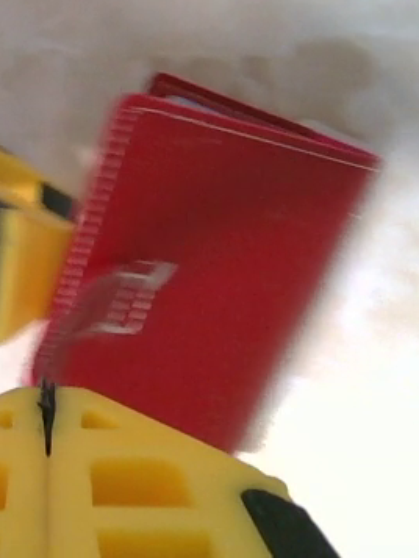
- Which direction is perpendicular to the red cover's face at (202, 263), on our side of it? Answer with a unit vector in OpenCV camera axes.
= x=0.44, y=0.44, z=-0.78
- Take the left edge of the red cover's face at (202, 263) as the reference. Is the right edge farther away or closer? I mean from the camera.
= Farther away.
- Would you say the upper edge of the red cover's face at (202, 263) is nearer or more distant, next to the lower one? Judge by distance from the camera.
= Nearer.
